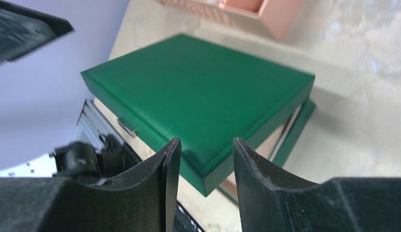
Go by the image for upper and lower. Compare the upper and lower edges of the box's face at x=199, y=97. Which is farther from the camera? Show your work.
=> Normal (right, down, forward): (-0.10, -0.75, -0.66)
Result: the upper edge
